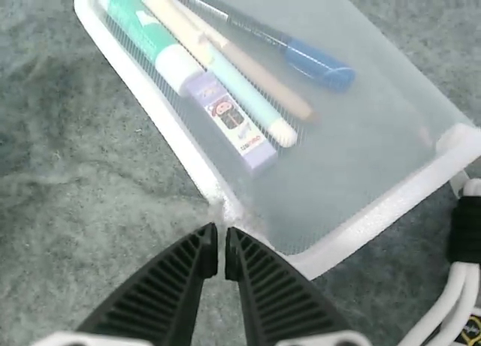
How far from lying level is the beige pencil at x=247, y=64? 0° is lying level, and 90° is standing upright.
3°
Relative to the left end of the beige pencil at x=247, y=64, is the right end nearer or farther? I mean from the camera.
Nearer
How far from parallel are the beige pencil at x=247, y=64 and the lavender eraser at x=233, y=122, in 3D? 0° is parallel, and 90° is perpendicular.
8°
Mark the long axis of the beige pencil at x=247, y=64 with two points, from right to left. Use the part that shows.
x=312, y=120 and x=174, y=2
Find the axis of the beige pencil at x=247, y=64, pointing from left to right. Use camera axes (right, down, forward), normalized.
x=0.71, y=0.67, z=-0.23
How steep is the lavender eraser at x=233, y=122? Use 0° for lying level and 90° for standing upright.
5°
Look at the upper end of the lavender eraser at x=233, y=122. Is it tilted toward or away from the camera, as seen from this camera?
Away
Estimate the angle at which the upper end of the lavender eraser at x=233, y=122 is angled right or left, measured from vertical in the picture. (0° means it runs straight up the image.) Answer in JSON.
{"direction": "left", "degrees": 39}
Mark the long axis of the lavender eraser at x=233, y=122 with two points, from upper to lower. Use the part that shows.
x=196, y=76 and x=268, y=165
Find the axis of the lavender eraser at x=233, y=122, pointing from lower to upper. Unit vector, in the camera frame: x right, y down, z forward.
x=-0.60, y=-0.77, z=0.23
